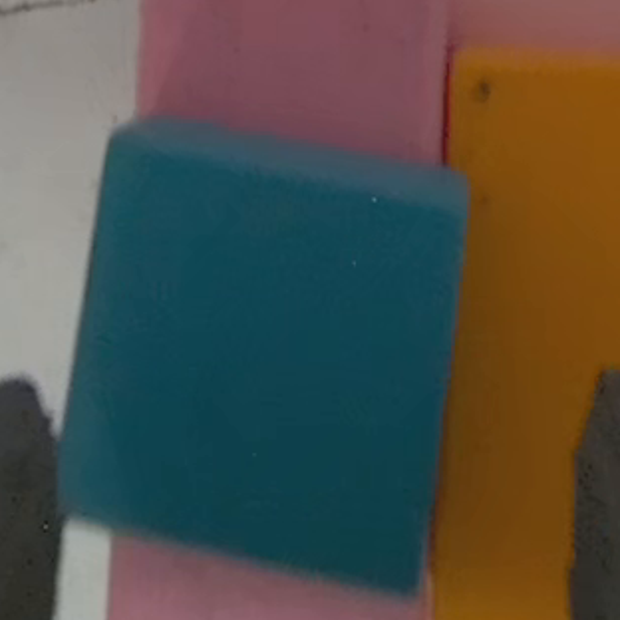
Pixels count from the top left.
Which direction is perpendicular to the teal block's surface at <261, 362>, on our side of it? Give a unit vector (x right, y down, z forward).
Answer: (-0.05, 0.21, -0.98)
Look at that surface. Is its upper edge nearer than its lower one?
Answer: yes
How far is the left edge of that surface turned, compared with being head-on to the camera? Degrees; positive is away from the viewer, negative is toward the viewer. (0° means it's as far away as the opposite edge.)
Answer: 5
